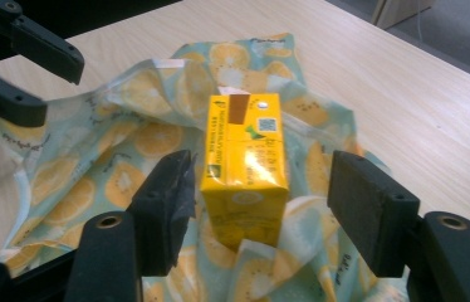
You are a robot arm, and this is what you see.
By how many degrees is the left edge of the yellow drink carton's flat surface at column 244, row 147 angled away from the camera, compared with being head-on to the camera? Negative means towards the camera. 0
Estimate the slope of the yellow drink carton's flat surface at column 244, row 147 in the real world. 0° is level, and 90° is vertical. 2 degrees
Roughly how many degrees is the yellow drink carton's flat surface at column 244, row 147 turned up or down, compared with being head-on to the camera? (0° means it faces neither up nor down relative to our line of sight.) 35 degrees up
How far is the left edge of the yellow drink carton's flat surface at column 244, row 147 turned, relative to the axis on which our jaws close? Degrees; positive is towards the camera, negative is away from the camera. -2
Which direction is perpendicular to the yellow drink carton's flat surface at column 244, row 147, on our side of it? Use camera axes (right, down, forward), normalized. (-0.03, -0.56, -0.82)
